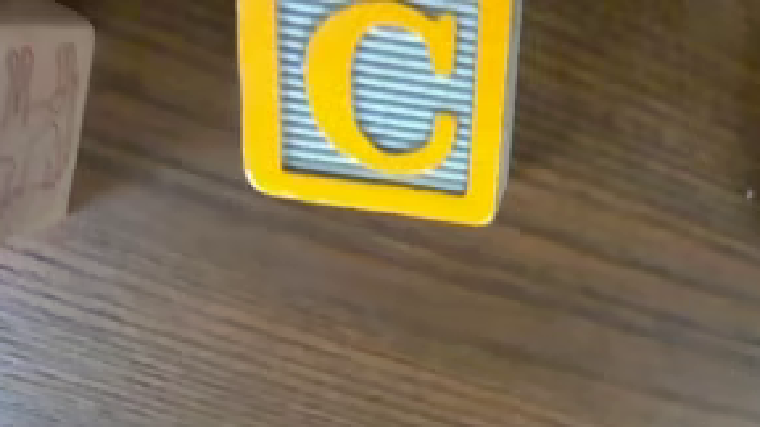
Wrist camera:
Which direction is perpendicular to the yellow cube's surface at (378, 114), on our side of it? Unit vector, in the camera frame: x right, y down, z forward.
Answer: (-0.19, 0.19, -0.96)
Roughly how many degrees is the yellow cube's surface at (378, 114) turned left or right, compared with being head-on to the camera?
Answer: 11 degrees left
